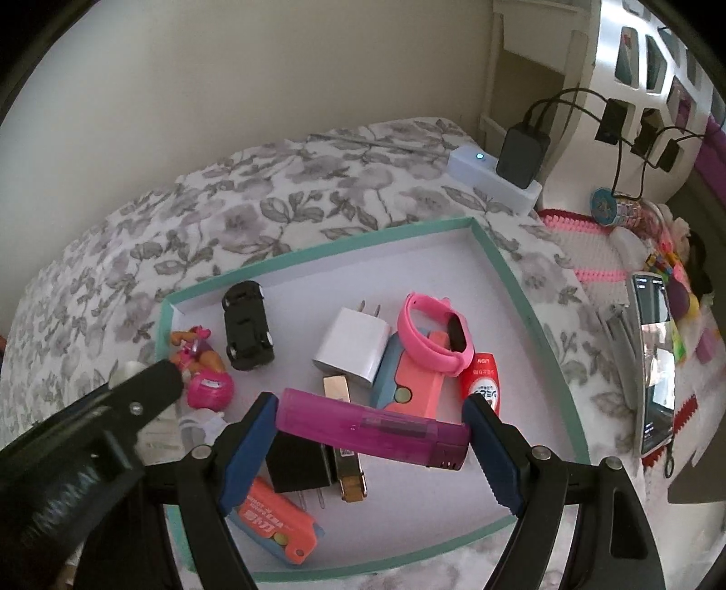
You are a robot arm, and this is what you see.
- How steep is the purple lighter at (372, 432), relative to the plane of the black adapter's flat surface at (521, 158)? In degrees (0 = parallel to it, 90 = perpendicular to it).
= 27 degrees.
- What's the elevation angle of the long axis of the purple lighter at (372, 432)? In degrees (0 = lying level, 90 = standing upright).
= 3 degrees.
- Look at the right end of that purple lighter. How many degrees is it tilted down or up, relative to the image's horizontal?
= Down by 13 degrees.
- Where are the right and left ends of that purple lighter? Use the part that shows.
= (467, 450) and (278, 405)
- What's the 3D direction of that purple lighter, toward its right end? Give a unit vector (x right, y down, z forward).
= [0.96, 0.16, -0.23]
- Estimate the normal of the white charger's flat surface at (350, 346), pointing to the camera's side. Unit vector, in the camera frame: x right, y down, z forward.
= [-0.02, -0.53, -0.85]
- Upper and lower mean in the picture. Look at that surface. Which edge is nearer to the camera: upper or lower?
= Lower.
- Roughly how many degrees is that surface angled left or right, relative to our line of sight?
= Left by 4 degrees.
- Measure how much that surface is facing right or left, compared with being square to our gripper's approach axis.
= Left by 1 degree.
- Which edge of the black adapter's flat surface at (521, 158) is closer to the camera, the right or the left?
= Right.
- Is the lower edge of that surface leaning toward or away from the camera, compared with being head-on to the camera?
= Away.
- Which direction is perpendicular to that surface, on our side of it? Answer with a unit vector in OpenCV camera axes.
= [-0.66, 0.68, -0.32]
